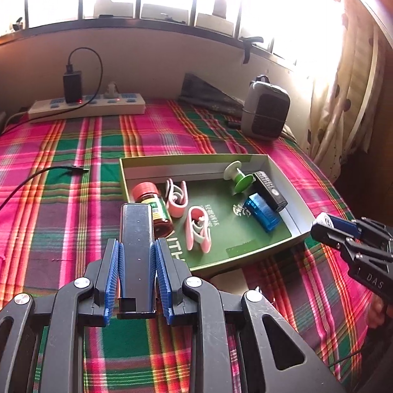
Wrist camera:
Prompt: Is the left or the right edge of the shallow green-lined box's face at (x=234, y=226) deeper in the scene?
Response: Right.

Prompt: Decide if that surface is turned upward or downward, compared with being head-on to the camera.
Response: Up.

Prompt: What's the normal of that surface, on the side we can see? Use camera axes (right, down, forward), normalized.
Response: (0.29, -0.67, -0.68)

